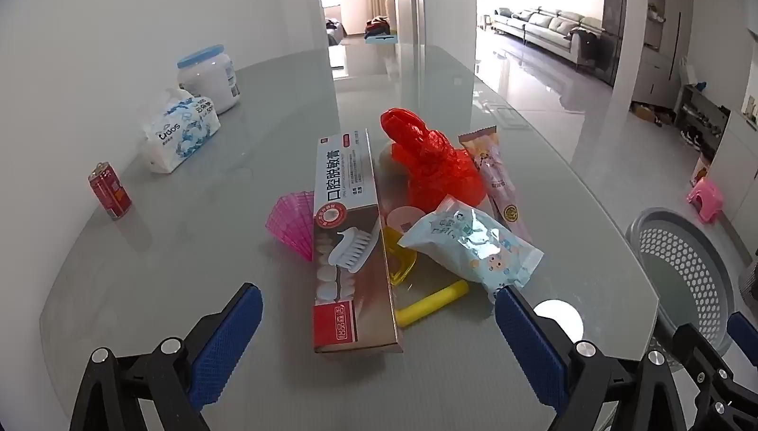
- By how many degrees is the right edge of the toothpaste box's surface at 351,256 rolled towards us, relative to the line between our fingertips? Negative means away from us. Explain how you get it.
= Normal (right, down, forward): [-0.17, -0.59, -0.79]
Line between the fingertips: [1.00, 0.01, 0.01]
Result: 11
